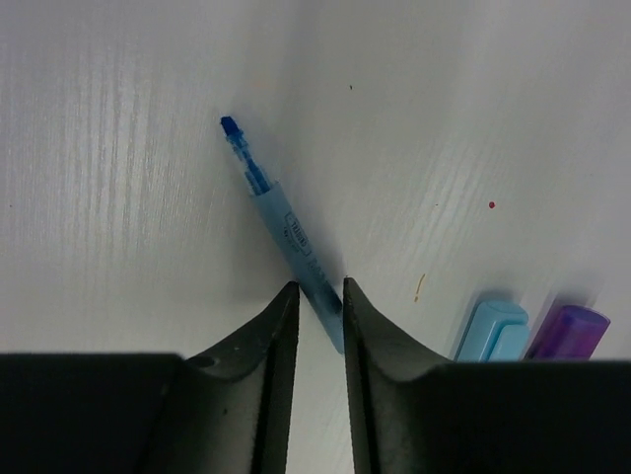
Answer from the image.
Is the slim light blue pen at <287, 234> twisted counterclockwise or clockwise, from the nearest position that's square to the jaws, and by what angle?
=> 27° counterclockwise
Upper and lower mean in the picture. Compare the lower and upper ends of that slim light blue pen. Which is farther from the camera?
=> lower
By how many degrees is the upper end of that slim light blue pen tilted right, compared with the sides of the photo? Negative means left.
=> -28
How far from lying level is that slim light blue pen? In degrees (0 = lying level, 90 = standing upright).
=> 4°
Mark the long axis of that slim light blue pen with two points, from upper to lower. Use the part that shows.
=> <224, 116> and <349, 349>
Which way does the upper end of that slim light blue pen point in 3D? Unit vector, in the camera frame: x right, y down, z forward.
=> (-0.42, -0.83, -0.37)
